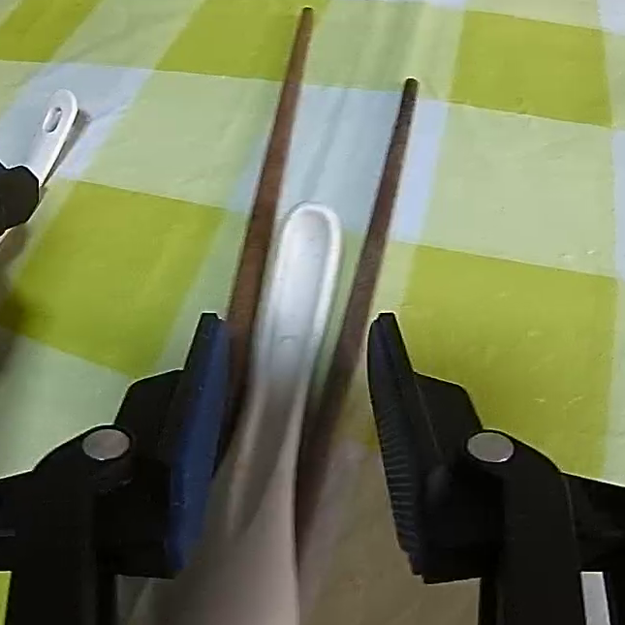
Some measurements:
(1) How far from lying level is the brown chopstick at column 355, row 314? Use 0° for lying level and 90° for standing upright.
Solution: 0 deg.
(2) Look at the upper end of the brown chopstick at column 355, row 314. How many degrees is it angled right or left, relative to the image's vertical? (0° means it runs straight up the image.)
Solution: 15 deg right.
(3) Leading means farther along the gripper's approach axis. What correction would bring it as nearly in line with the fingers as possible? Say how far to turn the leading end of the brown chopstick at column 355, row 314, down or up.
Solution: Turn it 38 deg down.
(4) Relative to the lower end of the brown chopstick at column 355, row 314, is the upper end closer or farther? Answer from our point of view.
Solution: Farther.
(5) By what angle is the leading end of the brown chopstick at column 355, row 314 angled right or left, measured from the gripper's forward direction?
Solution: 20 deg right.
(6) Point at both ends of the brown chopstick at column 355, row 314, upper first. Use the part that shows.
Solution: column 413, row 79 and column 287, row 545
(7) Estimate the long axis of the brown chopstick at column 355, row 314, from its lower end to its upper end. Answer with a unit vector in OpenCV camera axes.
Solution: [0.27, -0.87, 0.42]
